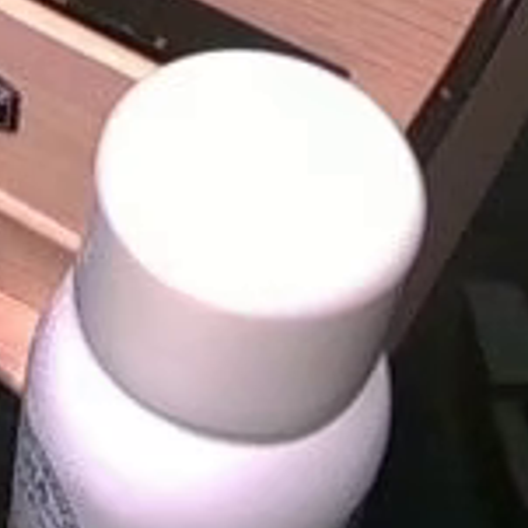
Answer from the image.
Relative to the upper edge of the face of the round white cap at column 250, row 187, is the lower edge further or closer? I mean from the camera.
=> Closer.
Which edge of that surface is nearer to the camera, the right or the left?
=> The left edge.
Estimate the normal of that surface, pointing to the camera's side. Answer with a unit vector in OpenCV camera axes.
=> [0.14, -0.58, -0.80]
